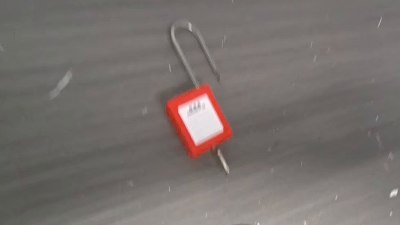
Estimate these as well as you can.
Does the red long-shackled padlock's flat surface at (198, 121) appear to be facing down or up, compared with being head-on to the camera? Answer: up
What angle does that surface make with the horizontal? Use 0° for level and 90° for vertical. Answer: 1°
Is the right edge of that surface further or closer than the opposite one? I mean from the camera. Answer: further
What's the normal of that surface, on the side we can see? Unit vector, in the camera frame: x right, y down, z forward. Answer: x=0.18, y=-0.31, z=-0.93
